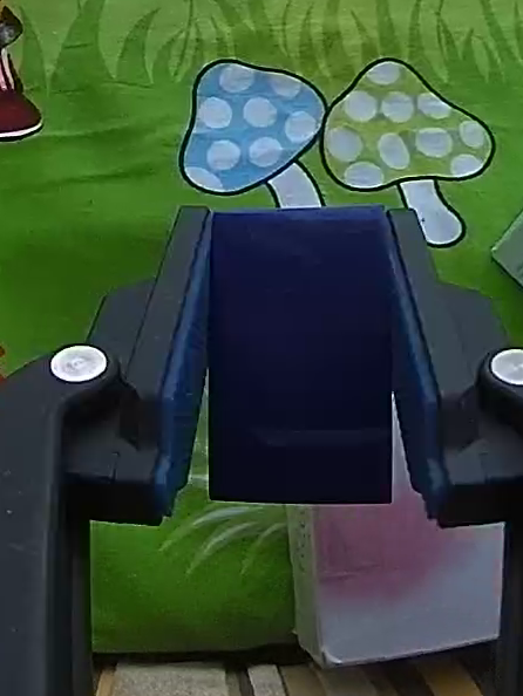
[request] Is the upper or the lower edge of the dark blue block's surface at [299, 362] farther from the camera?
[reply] the lower edge
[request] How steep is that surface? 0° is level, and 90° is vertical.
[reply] 25°
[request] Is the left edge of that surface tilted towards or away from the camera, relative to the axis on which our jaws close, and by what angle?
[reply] away from the camera by 2°
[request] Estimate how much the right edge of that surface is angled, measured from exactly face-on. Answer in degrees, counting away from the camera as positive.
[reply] -1
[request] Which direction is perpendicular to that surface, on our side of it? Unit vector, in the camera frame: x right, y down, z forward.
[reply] (-0.06, 0.16, -0.98)
